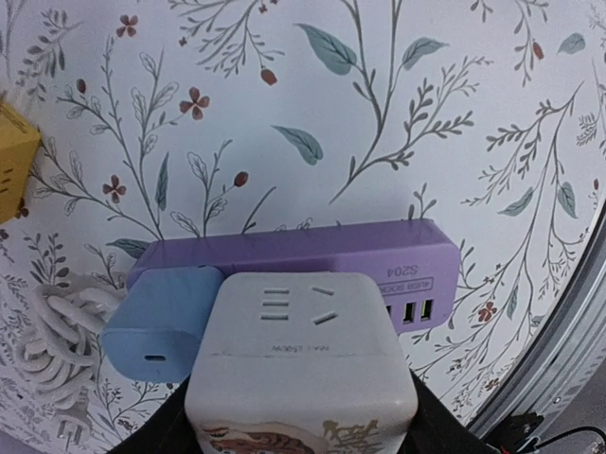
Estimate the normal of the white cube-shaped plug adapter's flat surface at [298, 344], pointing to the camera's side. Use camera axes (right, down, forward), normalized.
(0.02, -0.92, -0.40)
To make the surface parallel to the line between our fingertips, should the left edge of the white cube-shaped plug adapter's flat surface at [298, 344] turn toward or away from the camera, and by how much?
turn it 1 deg away from the camera
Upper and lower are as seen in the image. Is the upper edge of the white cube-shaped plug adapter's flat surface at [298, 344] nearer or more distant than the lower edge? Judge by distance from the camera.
more distant
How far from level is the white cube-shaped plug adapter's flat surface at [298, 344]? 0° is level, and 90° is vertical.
88 deg
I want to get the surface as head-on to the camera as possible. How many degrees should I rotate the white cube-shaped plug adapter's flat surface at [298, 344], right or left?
turn it 1 deg left
